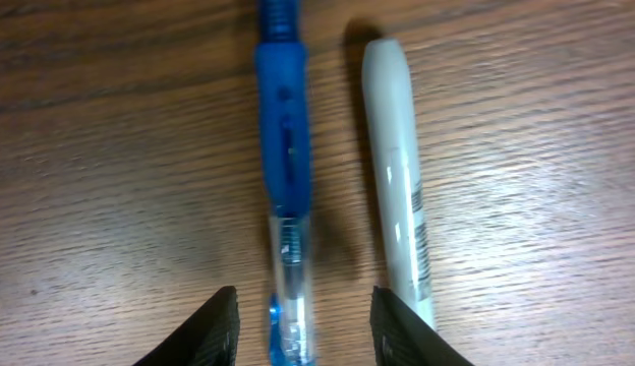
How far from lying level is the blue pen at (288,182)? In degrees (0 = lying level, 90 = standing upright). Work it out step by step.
Ends: upper (279,0); lower (297,365)
Axis, lower to upper (right, down, forward): x=-0.01, y=-0.91, z=-0.42
Up: x=0.01, y=0.40, z=-0.92
Result: 2°
